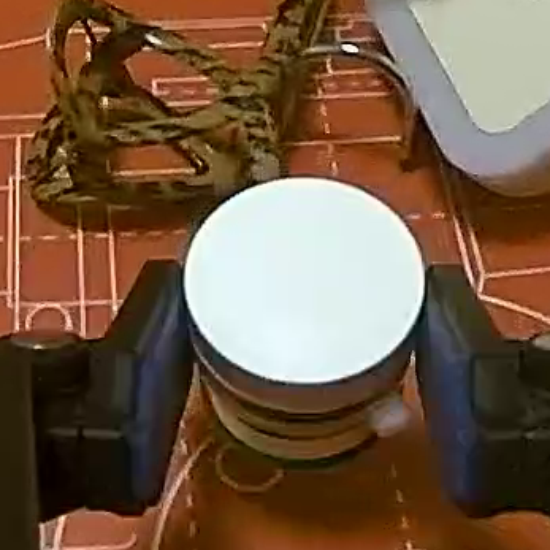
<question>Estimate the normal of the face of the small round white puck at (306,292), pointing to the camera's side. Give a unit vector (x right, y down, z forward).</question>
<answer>[-0.01, -0.53, -0.85]</answer>
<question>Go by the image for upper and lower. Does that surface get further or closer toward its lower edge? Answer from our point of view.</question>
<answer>Closer.</answer>
